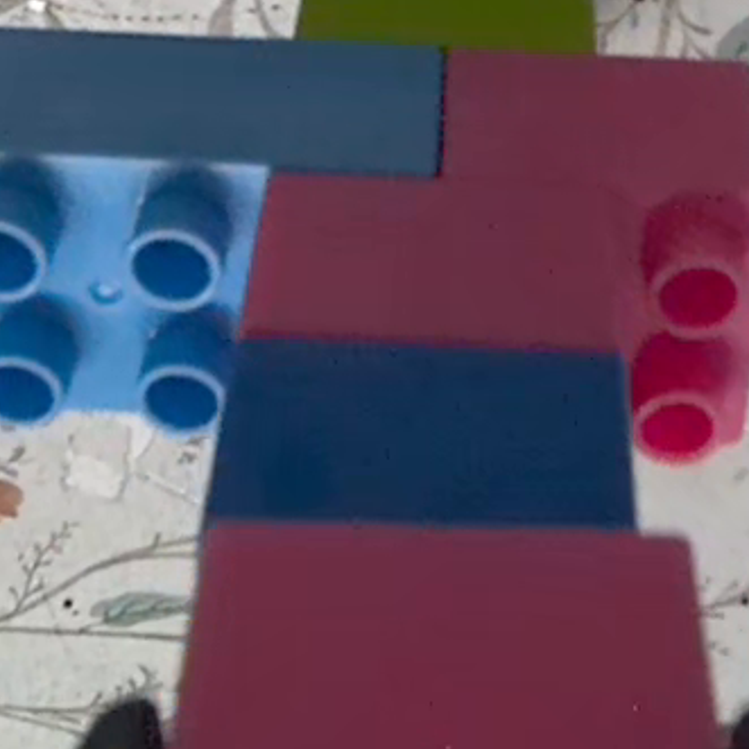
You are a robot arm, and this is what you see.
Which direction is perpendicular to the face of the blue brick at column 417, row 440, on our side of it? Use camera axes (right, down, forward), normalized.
x=0.00, y=-0.73, z=-0.68

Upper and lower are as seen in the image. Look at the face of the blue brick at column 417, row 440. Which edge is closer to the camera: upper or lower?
The lower edge

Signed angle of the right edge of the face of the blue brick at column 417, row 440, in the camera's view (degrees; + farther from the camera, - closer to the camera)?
1

